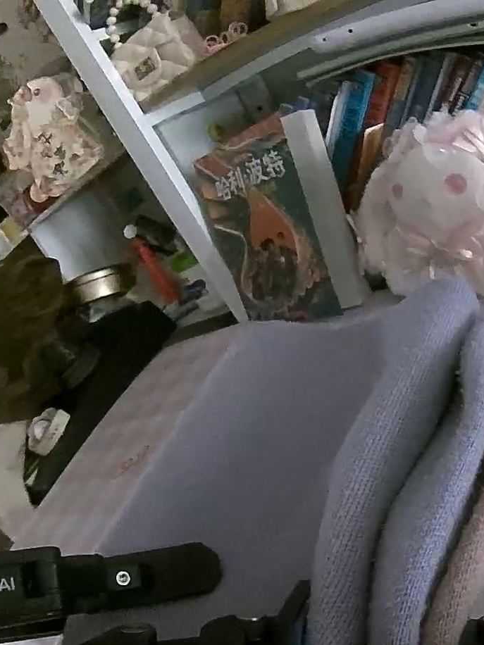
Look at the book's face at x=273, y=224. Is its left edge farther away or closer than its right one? farther away
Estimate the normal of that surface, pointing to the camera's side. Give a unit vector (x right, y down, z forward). x=-0.74, y=0.38, z=-0.55
